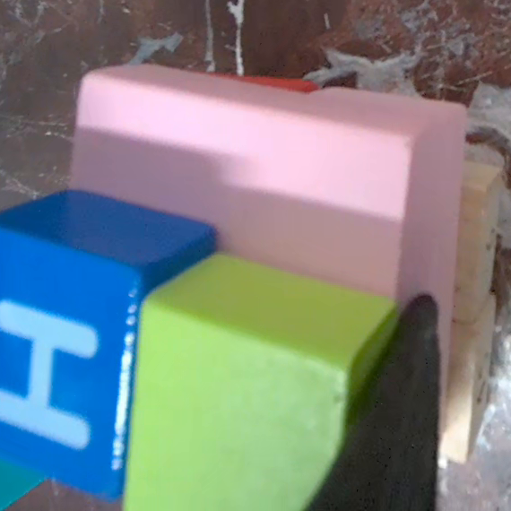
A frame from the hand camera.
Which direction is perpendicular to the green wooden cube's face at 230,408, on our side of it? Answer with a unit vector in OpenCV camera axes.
[-0.56, 0.32, -0.76]
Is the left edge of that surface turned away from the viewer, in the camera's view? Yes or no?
Yes
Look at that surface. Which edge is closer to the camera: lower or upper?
Upper
